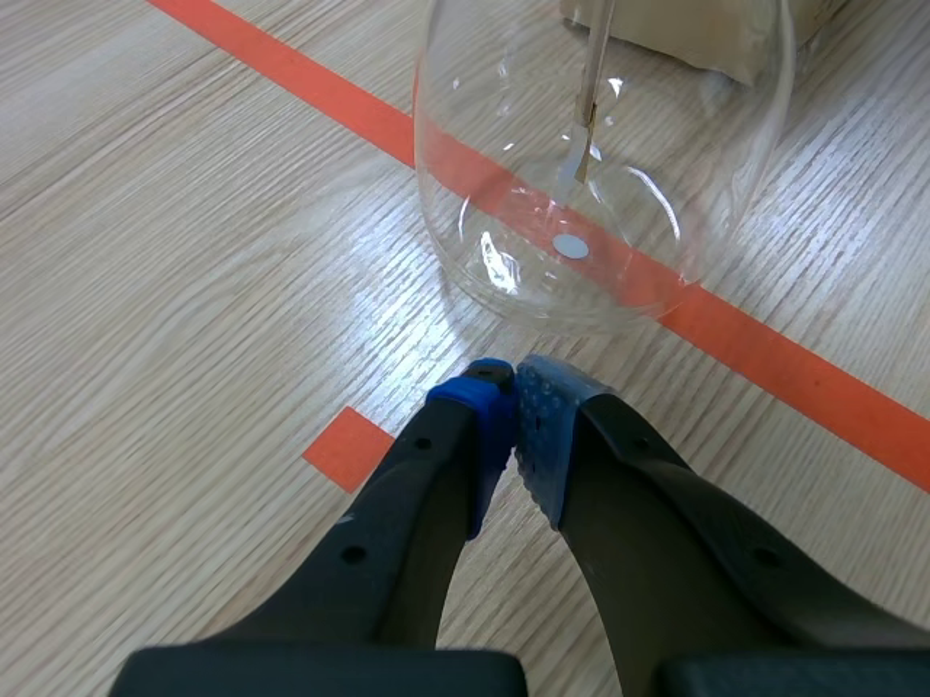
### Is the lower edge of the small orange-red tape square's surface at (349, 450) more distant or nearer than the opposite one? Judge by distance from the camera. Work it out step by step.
Normal (right, down, forward): [-0.08, -0.47, -0.88]
Result: nearer

